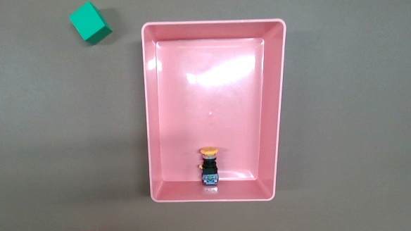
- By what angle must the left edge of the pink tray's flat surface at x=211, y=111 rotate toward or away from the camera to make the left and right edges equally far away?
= Turn it 4 degrees away from the camera.
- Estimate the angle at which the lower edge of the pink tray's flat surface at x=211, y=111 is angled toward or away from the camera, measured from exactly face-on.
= 4 degrees away from the camera.
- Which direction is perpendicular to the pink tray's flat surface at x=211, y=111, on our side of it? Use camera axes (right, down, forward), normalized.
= [0.05, 0.09, -0.99]
